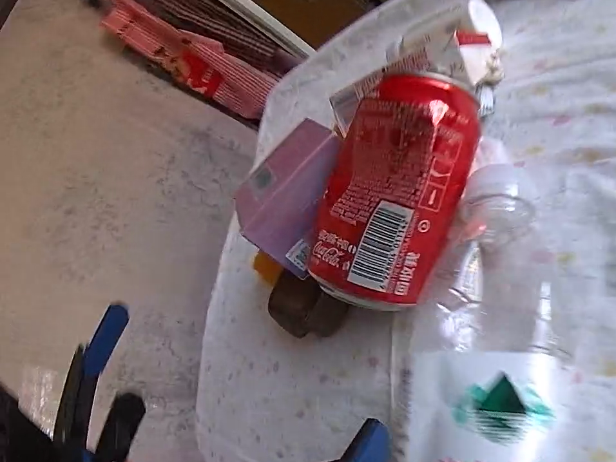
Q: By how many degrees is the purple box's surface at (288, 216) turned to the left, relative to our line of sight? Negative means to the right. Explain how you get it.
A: Normal (right, down, forward): [0.19, 0.38, -0.90]
Result: -9
